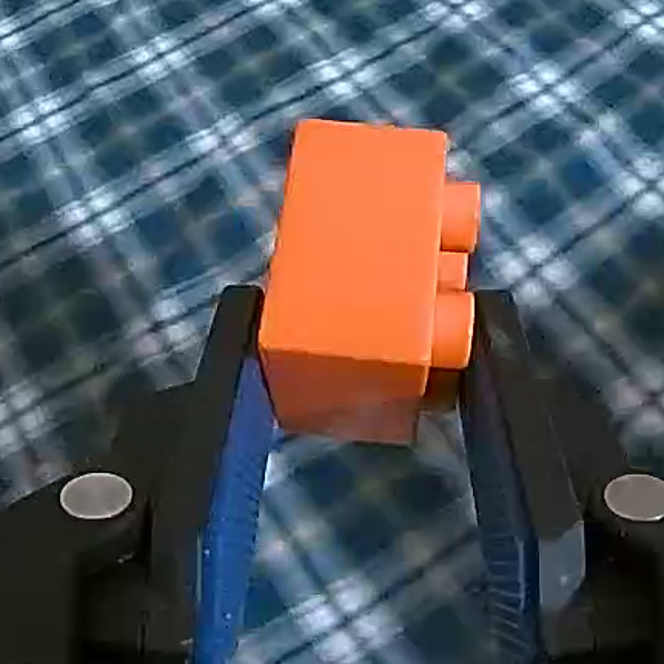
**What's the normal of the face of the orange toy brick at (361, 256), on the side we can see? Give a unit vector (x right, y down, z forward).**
x=-0.01, y=-0.37, z=-0.93

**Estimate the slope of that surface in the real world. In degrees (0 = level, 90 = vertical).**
8°

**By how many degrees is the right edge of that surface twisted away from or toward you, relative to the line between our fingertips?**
0°

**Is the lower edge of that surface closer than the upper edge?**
yes

